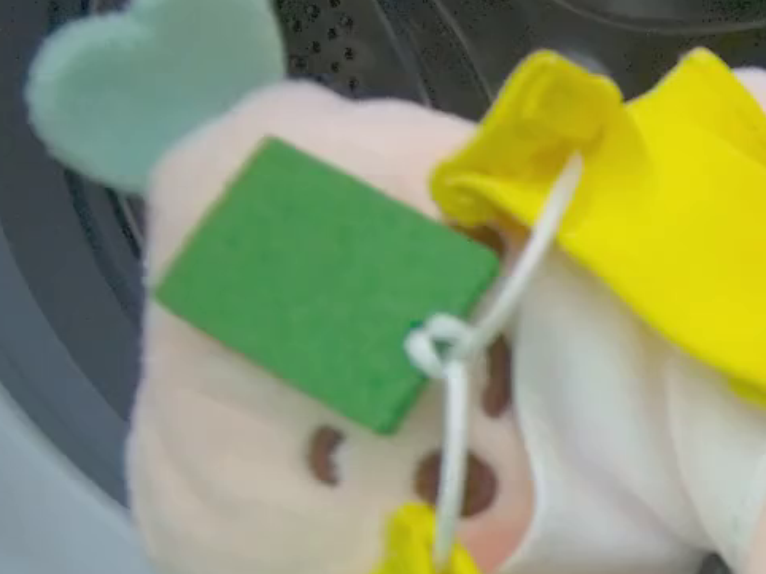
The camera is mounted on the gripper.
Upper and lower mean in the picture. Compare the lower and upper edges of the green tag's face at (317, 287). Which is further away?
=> The upper edge.
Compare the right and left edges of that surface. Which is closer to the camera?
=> The right edge.
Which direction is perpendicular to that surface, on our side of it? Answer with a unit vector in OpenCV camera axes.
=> (-0.35, -0.33, -0.87)
